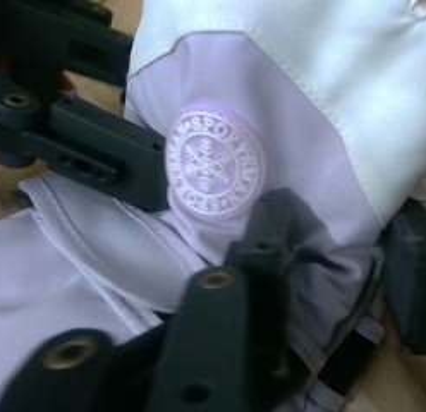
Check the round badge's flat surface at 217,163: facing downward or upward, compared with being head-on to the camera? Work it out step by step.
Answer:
Normal (right, down, forward): [-0.23, 0.39, -0.89]
Result: Down.
